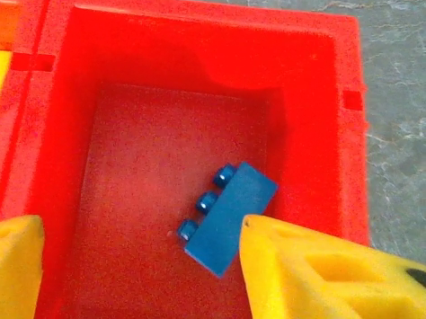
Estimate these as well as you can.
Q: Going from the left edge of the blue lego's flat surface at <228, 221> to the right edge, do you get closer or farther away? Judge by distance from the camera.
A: farther away
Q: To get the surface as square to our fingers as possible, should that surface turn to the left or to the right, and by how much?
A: turn it 6° to the right
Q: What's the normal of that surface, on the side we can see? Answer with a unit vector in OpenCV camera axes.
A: [0.12, -0.16, -0.98]
